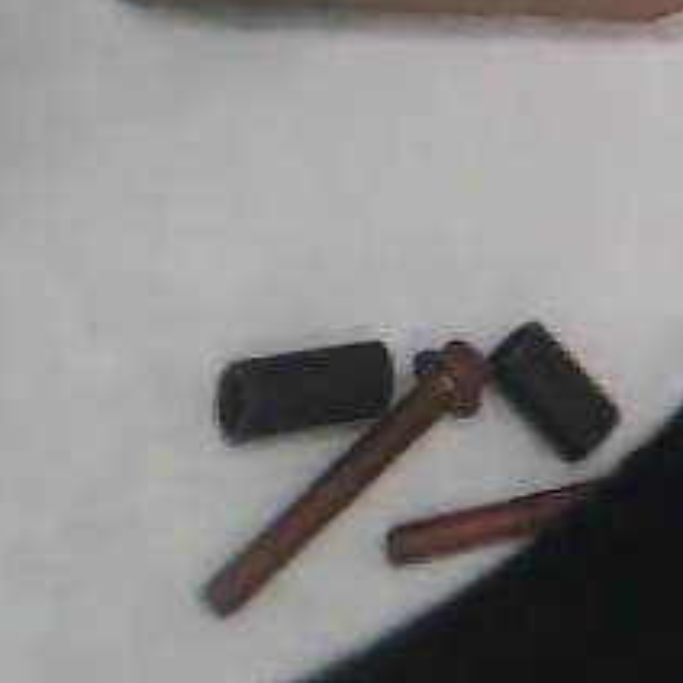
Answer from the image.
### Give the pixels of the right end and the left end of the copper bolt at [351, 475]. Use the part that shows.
[479, 353] and [211, 608]

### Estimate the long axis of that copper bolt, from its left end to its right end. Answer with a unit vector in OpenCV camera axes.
[0.71, -0.63, 0.31]

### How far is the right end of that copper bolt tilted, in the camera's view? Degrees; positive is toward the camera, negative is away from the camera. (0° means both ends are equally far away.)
-16

